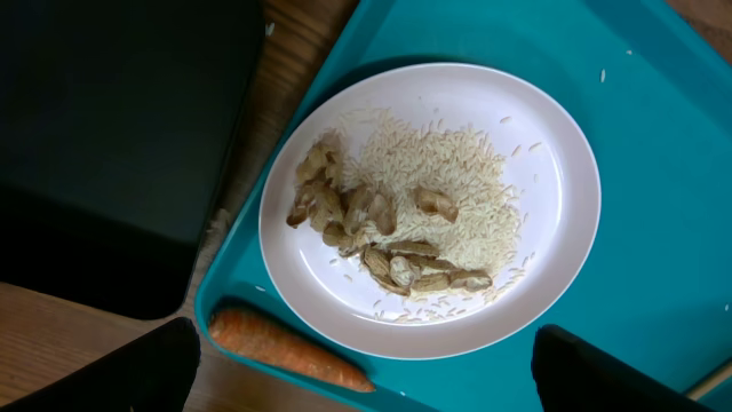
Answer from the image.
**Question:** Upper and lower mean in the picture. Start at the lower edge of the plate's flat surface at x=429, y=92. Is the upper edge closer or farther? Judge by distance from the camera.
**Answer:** closer

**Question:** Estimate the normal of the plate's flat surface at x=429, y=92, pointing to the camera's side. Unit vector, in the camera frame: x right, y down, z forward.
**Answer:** [0.02, 0.46, -0.89]

